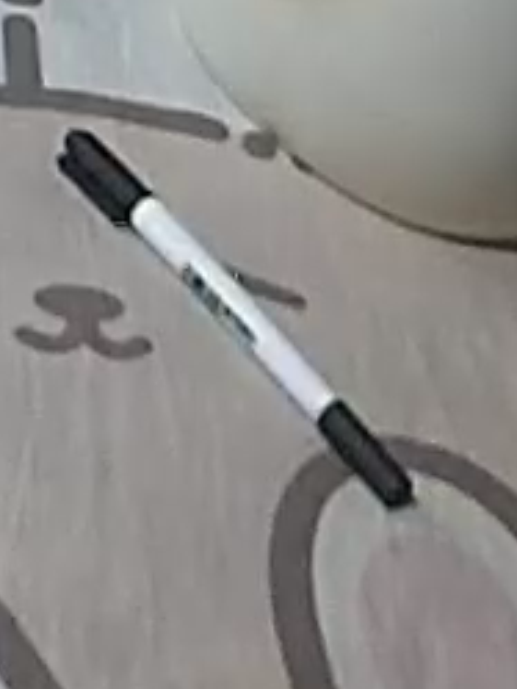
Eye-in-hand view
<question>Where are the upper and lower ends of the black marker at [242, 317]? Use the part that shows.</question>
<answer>[68, 136] and [409, 503]</answer>
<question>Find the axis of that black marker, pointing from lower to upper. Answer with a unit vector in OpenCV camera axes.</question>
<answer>[-0.61, -0.62, 0.49]</answer>
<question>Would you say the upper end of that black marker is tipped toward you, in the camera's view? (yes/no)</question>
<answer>No.</answer>
